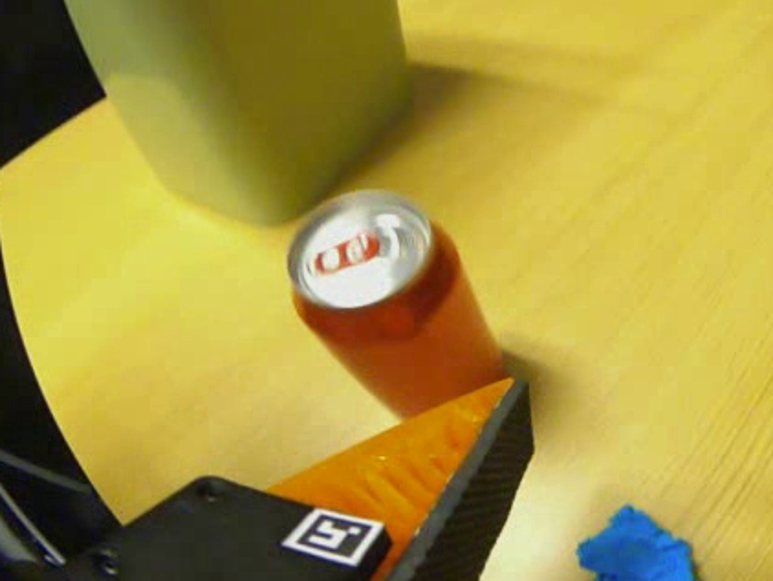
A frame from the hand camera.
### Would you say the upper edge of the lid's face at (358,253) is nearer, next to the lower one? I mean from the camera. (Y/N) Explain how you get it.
Normal (right, down, forward): [-0.36, -0.42, -0.83]
Result: N

